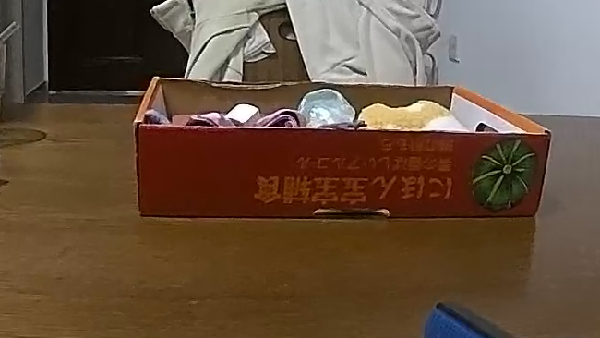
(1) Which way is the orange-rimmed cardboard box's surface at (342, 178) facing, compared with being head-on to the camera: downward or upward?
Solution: Down
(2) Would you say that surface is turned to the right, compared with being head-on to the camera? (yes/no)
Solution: Yes
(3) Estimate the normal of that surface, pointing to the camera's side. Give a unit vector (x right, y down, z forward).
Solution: [0.14, 0.33, -0.93]
